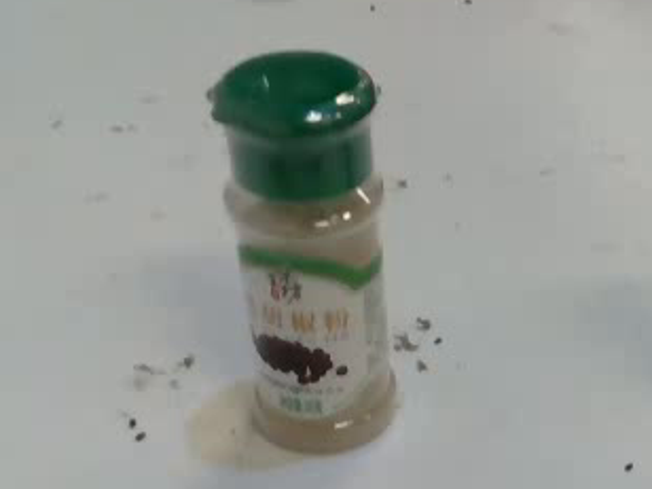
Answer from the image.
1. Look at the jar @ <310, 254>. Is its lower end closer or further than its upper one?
further
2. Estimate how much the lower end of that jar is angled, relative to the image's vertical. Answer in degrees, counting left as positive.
-8
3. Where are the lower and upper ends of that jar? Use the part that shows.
<335, 450> and <282, 52>
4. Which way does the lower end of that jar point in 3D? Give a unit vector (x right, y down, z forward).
(0.09, 0.84, 0.54)
